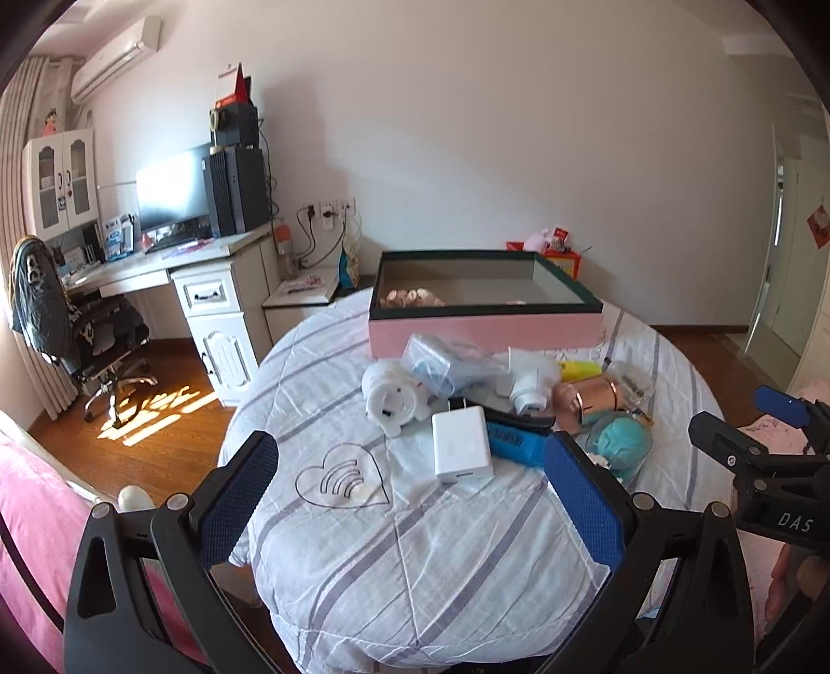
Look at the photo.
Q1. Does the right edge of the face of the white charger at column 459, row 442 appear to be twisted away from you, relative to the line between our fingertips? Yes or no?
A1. No

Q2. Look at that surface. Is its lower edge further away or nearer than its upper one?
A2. Nearer

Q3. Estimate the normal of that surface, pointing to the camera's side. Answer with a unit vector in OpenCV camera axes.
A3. (-0.24, -0.64, -0.73)

